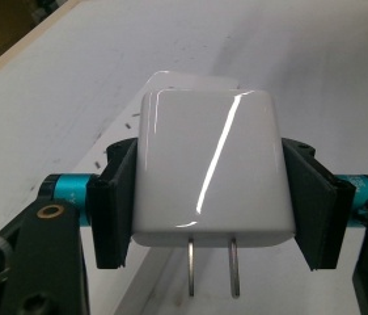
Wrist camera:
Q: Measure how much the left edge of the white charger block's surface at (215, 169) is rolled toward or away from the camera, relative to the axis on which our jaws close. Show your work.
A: Normal (right, down, forward): (-0.01, -0.44, -0.90)
Line between the fingertips: (1.00, 0.01, 0.01)
Result: away by 1°
